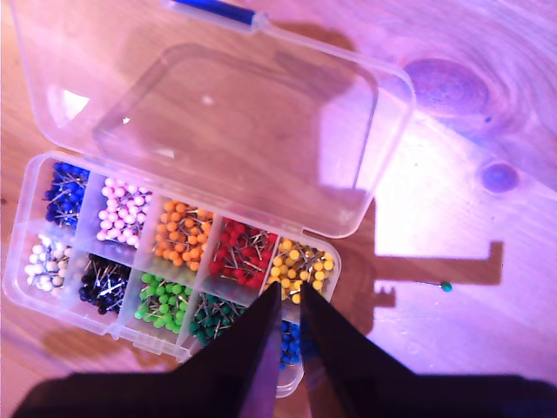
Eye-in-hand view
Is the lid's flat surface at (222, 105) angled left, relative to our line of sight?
yes
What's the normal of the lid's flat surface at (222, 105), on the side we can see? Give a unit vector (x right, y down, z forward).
[-0.11, 0.15, -0.98]
